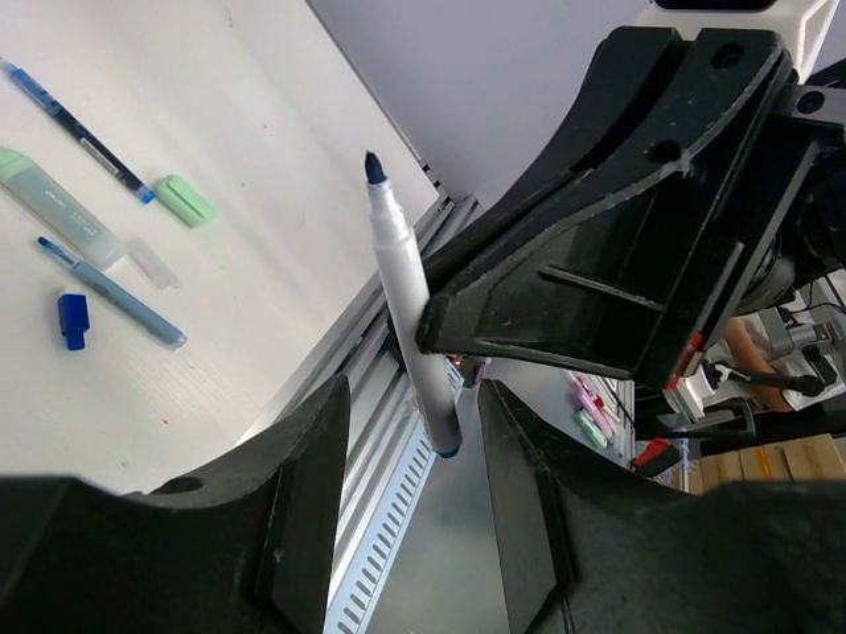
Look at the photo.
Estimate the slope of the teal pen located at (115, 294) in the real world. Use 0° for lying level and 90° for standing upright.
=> 1°
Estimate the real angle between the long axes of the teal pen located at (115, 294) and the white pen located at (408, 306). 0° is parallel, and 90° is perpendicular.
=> 29°
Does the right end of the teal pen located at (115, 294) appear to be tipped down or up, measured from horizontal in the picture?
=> down
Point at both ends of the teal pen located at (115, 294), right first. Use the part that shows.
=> (182, 344) and (38, 238)
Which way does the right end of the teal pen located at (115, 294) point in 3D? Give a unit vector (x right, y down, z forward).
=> x=0.65, y=0.64, z=0.42
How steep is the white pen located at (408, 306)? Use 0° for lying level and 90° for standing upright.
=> 26°
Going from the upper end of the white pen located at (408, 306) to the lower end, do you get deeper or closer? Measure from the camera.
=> deeper
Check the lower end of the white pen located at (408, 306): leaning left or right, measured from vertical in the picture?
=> right
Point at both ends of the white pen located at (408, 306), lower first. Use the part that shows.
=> (447, 457) and (369, 152)
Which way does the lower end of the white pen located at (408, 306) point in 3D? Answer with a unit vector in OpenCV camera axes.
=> x=0.20, y=0.83, z=0.52
